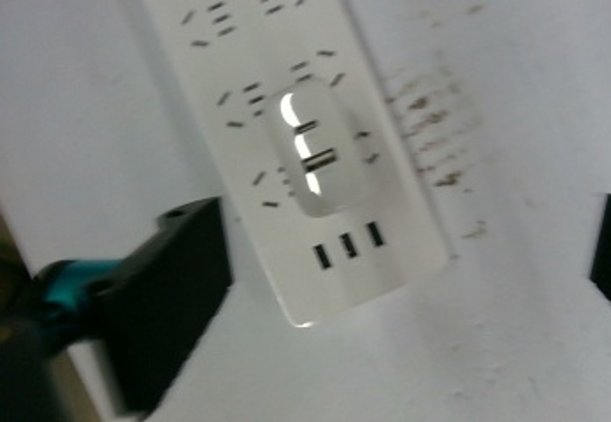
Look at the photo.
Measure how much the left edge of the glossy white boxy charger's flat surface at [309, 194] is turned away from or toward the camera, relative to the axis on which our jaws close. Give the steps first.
Normal (right, down, forward): [-0.16, 0.04, -0.99]
Line between the fingertips: [0.99, 0.01, -0.16]
Result: 0°
